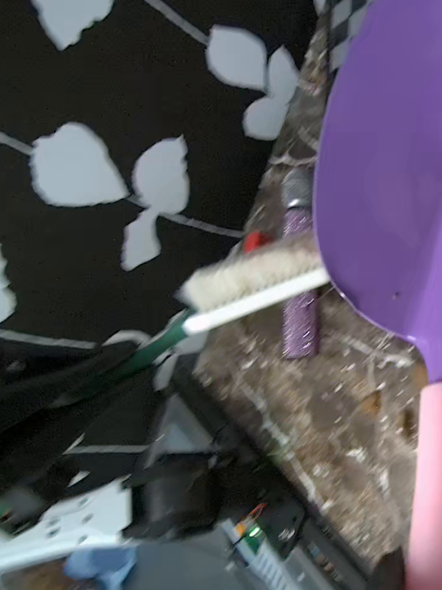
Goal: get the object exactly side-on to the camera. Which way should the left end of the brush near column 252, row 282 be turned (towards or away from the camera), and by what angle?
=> Turn it 16 deg towards the camera
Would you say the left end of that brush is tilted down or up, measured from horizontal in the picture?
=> Down
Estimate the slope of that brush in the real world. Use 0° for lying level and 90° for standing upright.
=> 31 deg
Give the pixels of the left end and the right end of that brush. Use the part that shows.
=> column 174, row 312 and column 321, row 255
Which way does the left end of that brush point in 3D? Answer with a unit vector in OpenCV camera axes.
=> x=-0.87, y=0.37, z=0.33
